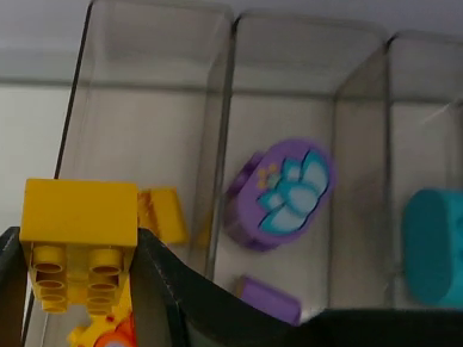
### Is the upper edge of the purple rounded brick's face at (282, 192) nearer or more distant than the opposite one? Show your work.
Normal (right, down, forward): [0.24, -0.32, -0.92]
Result: More distant

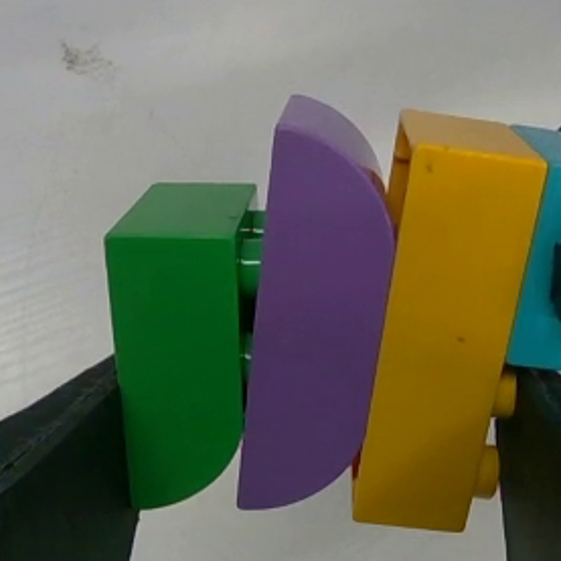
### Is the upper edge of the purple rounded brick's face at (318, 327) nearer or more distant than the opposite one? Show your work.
Normal (right, down, forward): [-0.09, 0.37, -0.93]
Result: Nearer

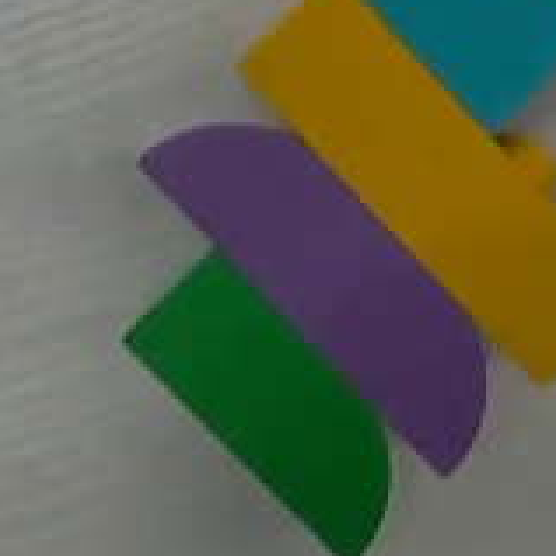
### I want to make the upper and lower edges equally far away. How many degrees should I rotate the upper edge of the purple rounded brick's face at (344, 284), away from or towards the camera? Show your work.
Normal (right, down, forward): [0.01, 0.12, -0.99]
Result: Turn it away from the camera by 7°

